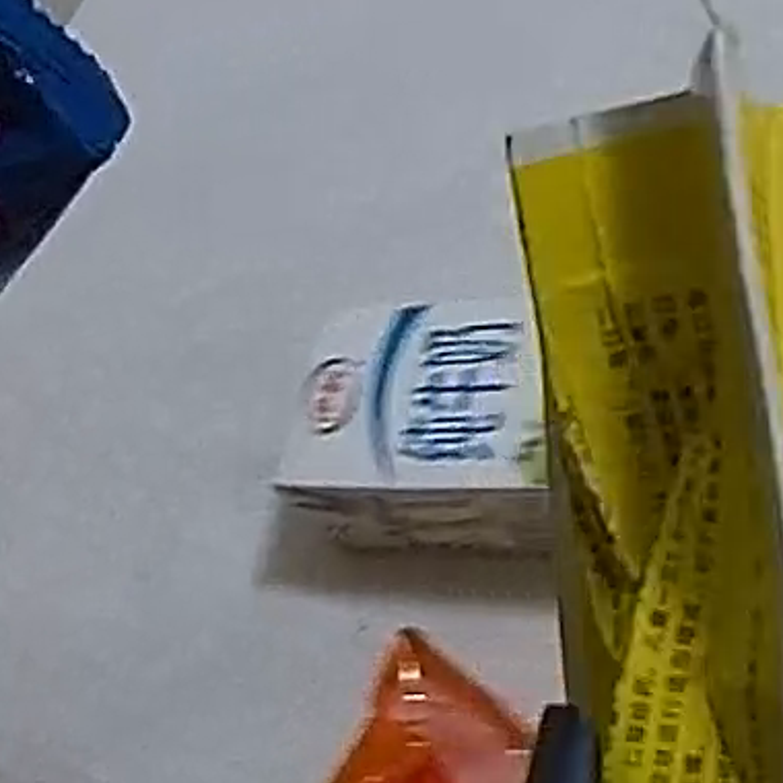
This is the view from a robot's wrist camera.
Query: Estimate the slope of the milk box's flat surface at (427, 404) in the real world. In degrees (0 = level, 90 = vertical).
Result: 2 degrees.
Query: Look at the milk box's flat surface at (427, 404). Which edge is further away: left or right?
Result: The left edge.
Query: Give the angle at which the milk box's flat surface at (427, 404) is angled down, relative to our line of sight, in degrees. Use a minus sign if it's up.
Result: -31
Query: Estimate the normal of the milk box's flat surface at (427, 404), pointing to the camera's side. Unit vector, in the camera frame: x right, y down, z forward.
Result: x=-0.47, y=-0.46, z=-0.75
